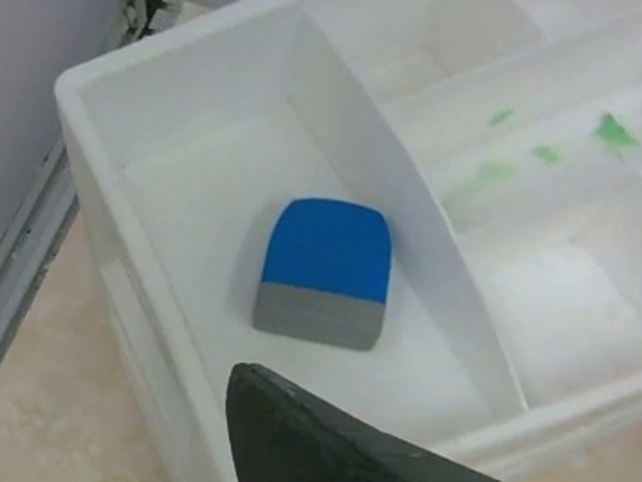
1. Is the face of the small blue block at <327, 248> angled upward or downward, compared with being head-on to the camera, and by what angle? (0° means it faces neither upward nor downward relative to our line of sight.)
Upward by 32°.
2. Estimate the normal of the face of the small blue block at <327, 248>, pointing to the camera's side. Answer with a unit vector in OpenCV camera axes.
[0.09, -0.54, -0.84]
